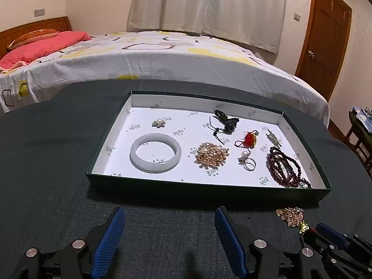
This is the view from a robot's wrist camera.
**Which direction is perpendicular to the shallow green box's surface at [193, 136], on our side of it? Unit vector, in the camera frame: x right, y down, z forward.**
(0.12, -0.78, -0.62)

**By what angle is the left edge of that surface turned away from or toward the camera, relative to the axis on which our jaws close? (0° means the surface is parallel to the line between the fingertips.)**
toward the camera by 3°

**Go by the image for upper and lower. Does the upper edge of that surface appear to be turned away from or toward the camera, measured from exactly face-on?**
away from the camera

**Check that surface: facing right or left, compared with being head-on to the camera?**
right

